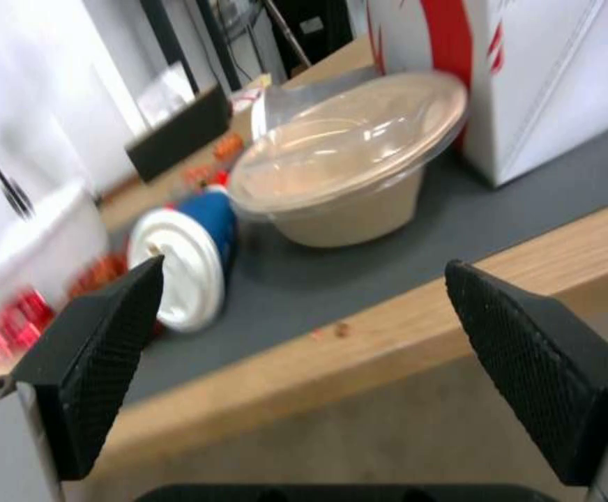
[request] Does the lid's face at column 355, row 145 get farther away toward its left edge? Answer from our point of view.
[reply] yep
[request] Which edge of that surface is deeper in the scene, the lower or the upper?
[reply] upper
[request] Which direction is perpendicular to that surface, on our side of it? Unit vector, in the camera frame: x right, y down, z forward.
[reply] [-0.38, -0.77, -0.52]
